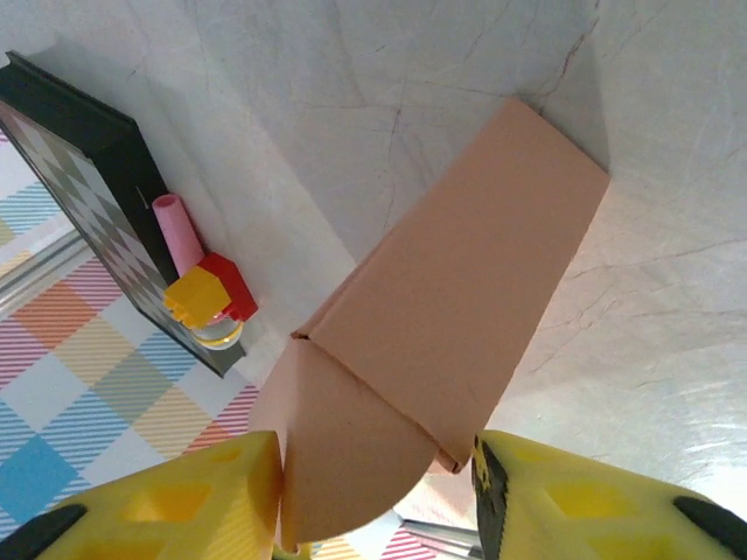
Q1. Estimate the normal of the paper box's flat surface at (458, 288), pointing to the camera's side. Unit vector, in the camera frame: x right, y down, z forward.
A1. (0.30, -0.37, -0.88)

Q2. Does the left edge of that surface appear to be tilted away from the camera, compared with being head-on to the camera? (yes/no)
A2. no

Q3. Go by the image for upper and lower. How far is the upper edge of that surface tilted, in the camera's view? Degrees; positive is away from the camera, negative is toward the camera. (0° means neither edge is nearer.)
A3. 24

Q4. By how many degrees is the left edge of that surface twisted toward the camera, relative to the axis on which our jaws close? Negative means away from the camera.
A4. 18

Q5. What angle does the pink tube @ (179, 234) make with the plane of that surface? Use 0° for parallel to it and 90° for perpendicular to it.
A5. 60 degrees

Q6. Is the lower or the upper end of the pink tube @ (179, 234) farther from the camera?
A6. the lower end

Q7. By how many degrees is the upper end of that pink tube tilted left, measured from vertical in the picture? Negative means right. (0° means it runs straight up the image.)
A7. 21

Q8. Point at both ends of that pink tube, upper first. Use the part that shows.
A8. (164, 195) and (194, 271)

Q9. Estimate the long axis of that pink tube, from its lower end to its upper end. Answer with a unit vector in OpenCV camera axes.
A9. (-0.03, -0.73, -0.68)

